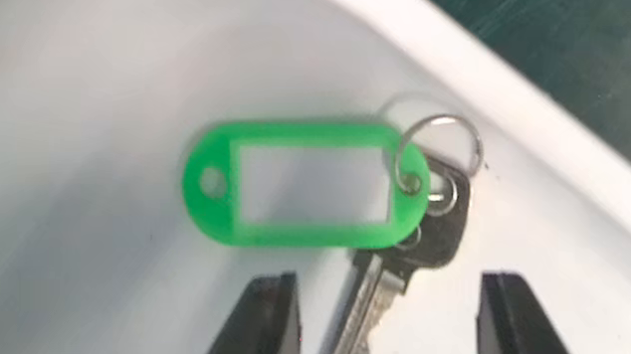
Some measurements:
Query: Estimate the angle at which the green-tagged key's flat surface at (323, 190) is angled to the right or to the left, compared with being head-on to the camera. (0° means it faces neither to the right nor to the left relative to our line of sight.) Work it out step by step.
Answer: Normal (right, down, forward): (-0.17, 0.35, -0.92)
Result: 10 degrees left.
